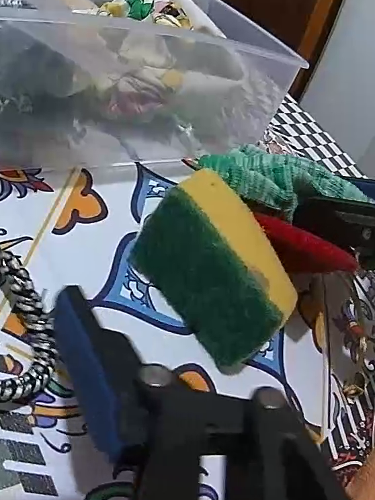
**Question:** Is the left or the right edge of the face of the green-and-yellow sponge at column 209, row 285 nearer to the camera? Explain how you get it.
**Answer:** Normal (right, down, forward): x=-0.51, y=0.30, z=-0.81
Result: The right edge.

